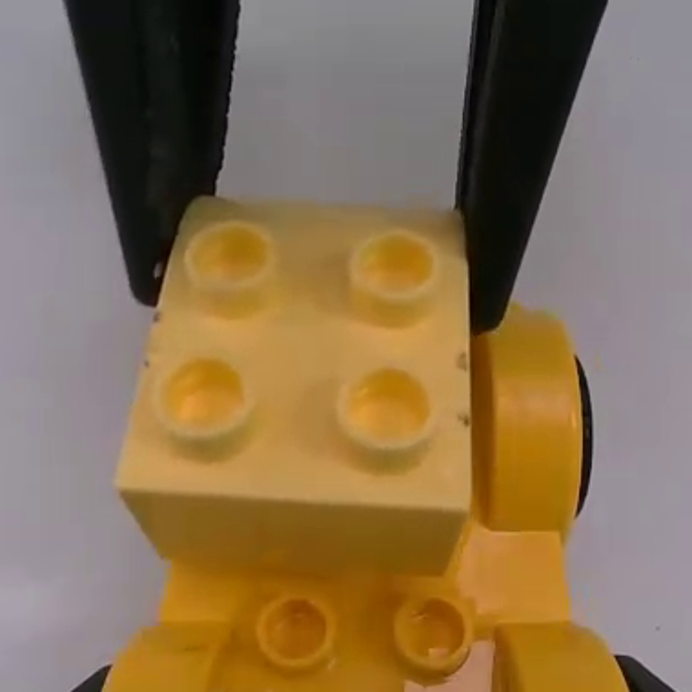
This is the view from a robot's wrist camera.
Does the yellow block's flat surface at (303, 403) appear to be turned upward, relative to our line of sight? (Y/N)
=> Y
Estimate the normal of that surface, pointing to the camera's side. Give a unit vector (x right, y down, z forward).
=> [-0.03, -0.55, -0.84]
